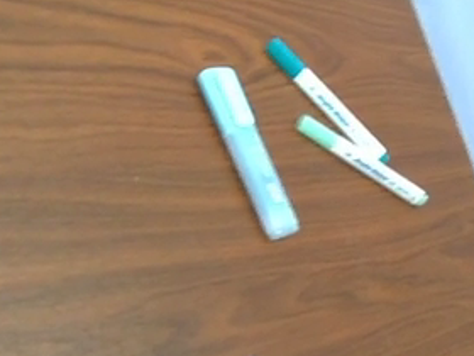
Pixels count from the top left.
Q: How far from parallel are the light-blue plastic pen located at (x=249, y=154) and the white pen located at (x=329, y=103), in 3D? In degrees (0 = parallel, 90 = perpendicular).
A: 31°
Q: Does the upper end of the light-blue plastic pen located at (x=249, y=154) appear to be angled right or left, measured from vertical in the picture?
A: Left
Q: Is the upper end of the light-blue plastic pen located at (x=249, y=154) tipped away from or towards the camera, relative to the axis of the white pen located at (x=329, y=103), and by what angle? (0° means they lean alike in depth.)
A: 19° away
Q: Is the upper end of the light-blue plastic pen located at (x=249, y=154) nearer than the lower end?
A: No
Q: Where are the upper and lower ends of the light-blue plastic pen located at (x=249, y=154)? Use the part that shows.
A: (x=212, y=66) and (x=284, y=236)
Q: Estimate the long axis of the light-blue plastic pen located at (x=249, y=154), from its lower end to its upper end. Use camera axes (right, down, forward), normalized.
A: x=-0.38, y=-0.90, z=0.22
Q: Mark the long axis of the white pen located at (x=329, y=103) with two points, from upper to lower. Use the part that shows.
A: (x=269, y=42) and (x=386, y=162)
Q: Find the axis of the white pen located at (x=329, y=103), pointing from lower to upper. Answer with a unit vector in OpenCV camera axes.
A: x=-0.74, y=-0.67, z=-0.09
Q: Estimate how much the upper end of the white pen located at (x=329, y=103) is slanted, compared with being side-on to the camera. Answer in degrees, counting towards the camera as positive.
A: 7
